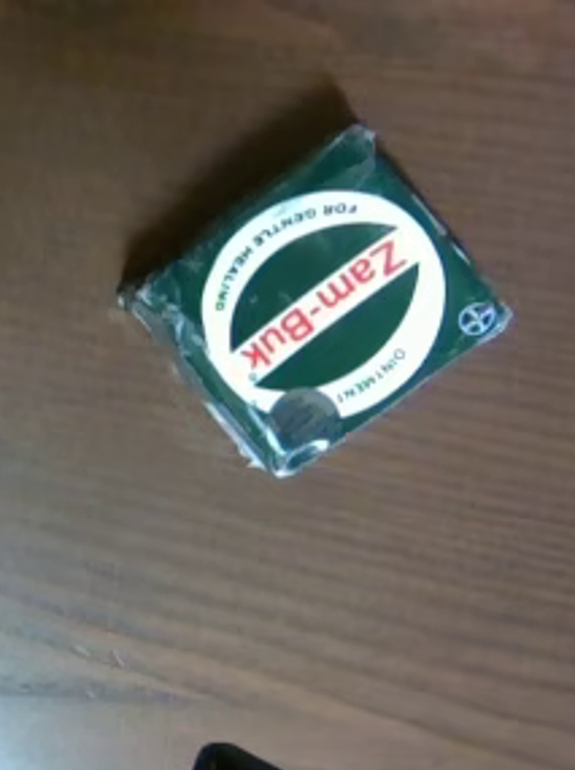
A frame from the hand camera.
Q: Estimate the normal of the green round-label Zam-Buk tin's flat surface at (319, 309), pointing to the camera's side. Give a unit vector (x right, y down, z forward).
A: x=0.38, y=0.07, z=-0.92
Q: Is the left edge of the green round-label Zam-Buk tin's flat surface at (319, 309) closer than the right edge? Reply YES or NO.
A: YES
